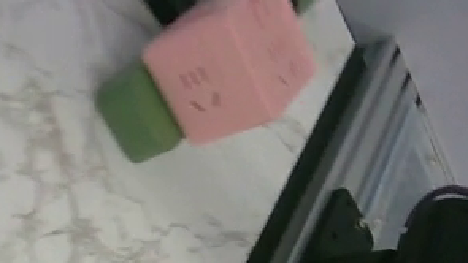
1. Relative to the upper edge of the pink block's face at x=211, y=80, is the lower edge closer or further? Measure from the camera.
further
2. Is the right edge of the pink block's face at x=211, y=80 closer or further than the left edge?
closer
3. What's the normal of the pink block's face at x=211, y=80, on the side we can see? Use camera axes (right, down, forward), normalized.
[-0.44, 0.46, -0.77]
